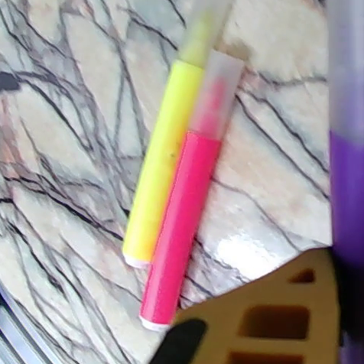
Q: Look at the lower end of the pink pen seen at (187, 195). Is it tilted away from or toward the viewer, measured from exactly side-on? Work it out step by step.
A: Ends: lower (152, 330); upper (230, 56)
Axis, upper to lower (right, down, forward): x=-0.30, y=0.93, z=0.22
Result: Away from the viewer.
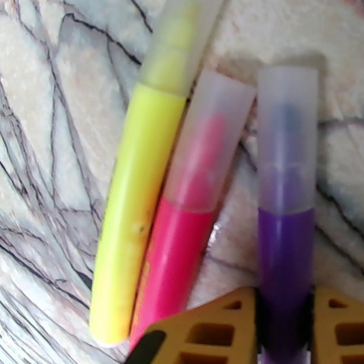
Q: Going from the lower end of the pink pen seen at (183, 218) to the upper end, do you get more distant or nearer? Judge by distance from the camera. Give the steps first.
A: Ends: upper (232, 79); lower (145, 353)
Axis, lower to upper (right, down, forward): x=0.31, y=-0.89, z=-0.32
Result: Nearer.
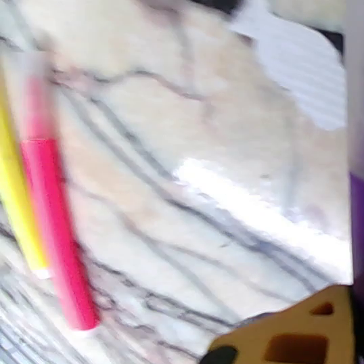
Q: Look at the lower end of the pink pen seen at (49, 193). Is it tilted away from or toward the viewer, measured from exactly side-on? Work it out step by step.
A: Ends: lower (87, 329); upper (35, 51)
Axis, upper to lower (right, down, forward): x=0.10, y=0.97, z=0.23
Result: Away from the viewer.
